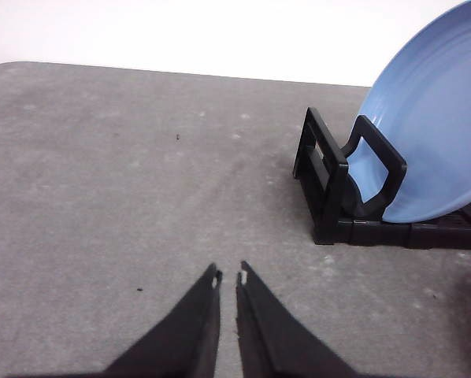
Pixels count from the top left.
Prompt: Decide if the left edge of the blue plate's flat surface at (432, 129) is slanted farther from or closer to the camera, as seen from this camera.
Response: farther from the camera

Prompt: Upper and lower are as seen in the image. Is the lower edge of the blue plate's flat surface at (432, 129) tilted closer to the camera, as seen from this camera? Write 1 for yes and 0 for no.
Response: 1

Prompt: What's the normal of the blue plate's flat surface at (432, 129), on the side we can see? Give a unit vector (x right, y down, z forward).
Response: x=-0.91, y=-0.31, z=-0.27

